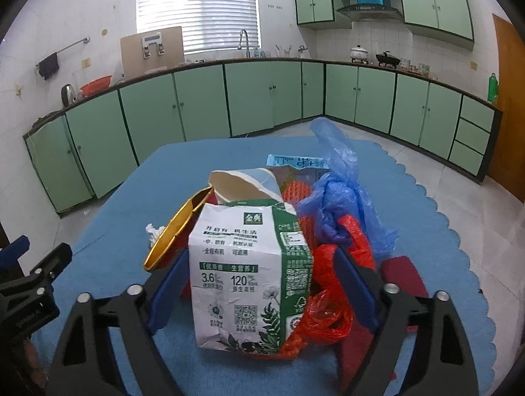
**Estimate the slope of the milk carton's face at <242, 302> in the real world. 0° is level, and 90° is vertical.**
44 deg

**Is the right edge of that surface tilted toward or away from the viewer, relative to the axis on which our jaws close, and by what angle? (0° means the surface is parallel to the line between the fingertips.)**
toward the viewer by 5 deg

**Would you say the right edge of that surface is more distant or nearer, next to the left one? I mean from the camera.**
nearer

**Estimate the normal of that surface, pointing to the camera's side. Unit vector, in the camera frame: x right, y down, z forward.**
(-0.09, -0.15, -0.98)

